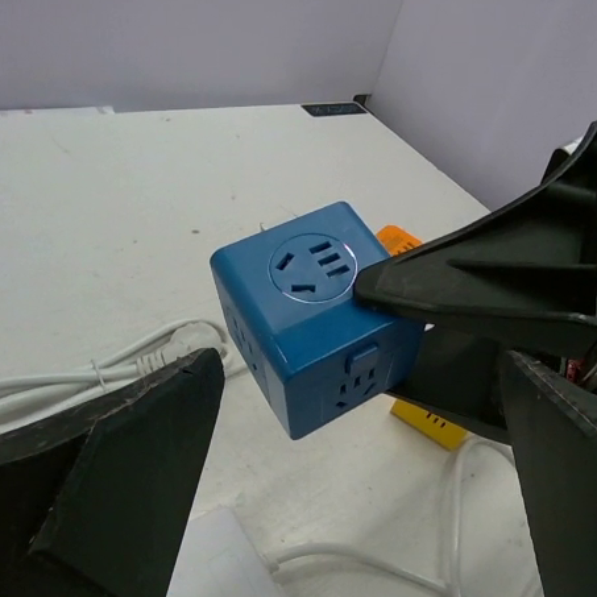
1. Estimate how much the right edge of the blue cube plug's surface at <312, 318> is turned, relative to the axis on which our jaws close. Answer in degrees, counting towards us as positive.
-5
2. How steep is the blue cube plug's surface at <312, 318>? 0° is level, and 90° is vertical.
18°
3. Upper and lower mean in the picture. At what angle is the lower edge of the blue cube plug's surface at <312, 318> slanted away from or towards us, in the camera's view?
32° towards us
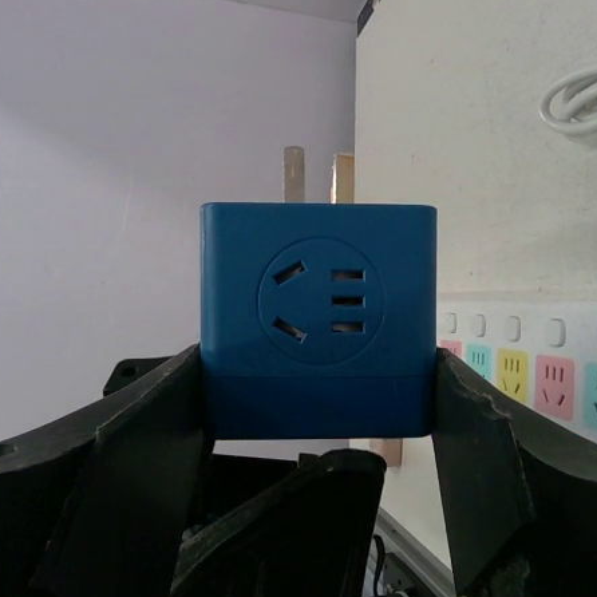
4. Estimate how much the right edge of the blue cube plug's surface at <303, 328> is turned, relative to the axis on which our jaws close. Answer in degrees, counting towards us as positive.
-5
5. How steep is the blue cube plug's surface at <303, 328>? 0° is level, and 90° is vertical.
78°
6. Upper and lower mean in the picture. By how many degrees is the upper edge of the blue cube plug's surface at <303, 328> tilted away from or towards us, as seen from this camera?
5° towards us
